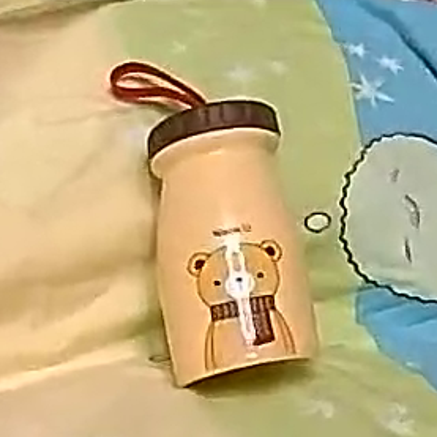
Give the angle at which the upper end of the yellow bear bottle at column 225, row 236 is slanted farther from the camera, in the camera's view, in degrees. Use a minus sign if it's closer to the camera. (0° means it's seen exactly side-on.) 20
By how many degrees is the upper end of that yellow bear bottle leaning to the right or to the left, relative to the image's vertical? 7° to the left
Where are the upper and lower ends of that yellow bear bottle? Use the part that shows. column 210, row 99 and column 243, row 376
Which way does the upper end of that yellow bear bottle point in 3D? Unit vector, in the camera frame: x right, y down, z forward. x=-0.14, y=-0.92, z=0.36
